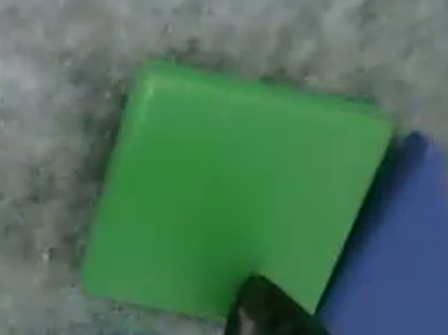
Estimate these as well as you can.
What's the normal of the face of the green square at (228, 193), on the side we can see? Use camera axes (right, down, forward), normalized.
[0.19, 0.43, -0.88]
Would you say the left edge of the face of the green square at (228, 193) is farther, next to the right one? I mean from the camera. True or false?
false
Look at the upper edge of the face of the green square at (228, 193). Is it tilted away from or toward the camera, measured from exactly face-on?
toward the camera
